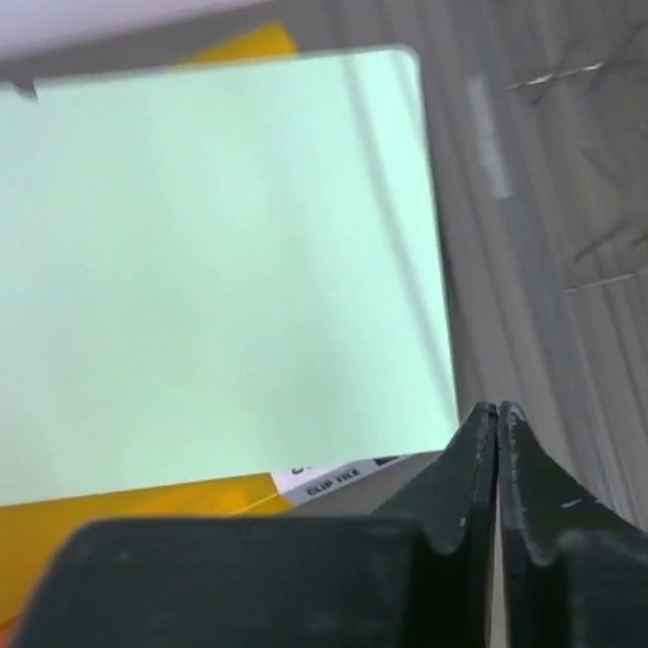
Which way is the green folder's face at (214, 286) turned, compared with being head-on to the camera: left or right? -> left
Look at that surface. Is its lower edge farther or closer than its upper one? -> closer
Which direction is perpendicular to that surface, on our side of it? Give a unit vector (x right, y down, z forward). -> [-0.25, -0.15, -0.96]
